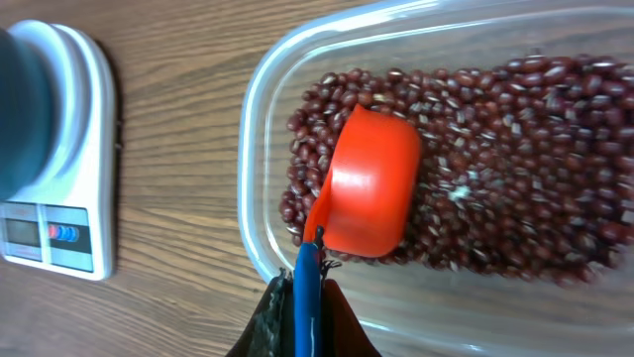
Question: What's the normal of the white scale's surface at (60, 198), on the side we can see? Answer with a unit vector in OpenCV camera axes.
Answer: [-0.39, 0.11, -0.91]

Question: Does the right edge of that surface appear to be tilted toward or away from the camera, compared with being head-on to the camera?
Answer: toward the camera

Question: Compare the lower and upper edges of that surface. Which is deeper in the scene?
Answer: the lower edge

